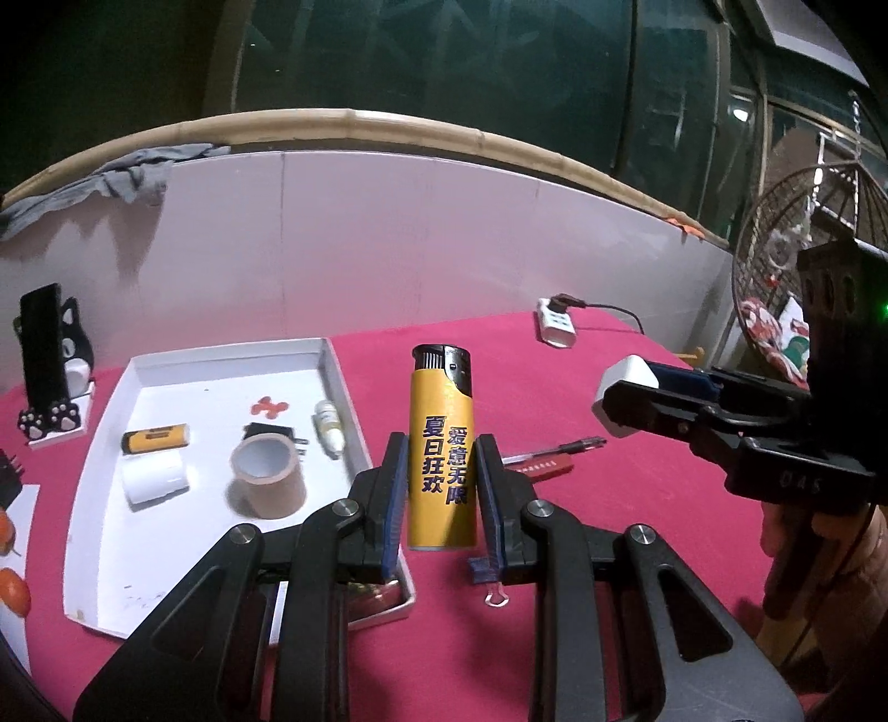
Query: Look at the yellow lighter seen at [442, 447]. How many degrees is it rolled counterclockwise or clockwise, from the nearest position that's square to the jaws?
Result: 0 deg
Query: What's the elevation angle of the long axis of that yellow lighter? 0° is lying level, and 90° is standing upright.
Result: 29 deg
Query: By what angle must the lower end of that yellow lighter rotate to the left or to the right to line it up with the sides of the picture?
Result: 0 deg
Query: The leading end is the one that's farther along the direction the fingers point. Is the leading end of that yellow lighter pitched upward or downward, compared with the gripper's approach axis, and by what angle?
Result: up by 48 deg
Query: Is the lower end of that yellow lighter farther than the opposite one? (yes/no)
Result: no
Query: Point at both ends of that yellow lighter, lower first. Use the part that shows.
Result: [442, 551] and [441, 344]
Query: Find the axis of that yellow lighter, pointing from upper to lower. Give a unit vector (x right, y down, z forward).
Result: x=0.01, y=0.89, z=-0.46
